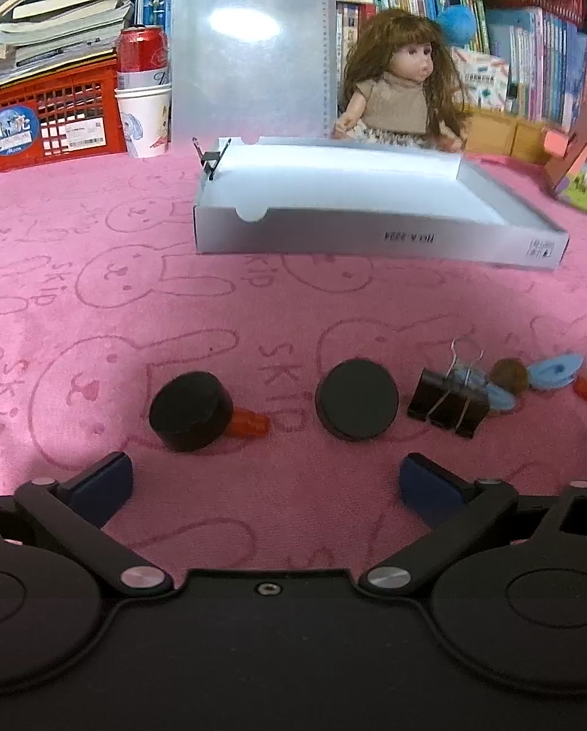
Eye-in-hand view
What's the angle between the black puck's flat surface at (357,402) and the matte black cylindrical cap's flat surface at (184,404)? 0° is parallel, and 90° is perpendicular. 36°.
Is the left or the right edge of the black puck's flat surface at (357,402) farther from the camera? Right.
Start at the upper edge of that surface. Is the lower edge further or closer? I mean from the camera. Closer.
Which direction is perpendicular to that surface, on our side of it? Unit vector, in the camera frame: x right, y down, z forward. (0.12, -0.22, -0.97)
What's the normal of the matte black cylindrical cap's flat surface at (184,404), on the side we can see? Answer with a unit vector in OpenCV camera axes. (-0.23, -0.66, -0.71)
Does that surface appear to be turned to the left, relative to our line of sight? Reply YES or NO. YES
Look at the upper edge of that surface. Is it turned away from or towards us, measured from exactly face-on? Away.
